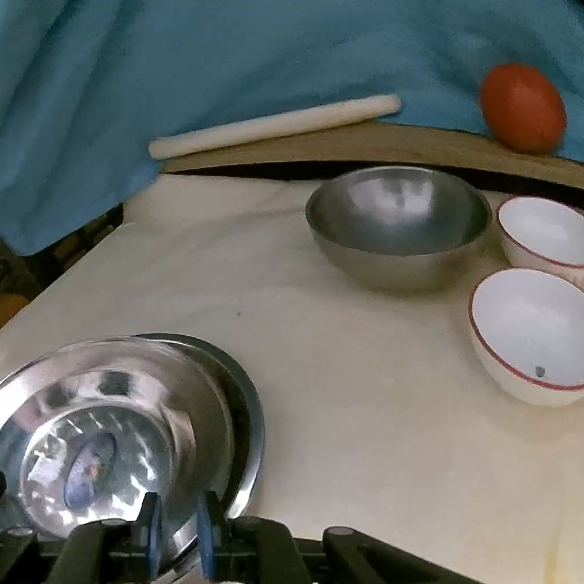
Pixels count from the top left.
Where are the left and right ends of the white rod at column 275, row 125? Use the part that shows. column 151, row 157 and column 402, row 108
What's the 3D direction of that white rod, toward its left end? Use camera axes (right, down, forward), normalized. x=-0.98, y=0.13, z=0.14
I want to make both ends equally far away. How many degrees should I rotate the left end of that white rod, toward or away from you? Turn it 6 deg toward me.
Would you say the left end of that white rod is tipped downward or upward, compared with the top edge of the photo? Downward.
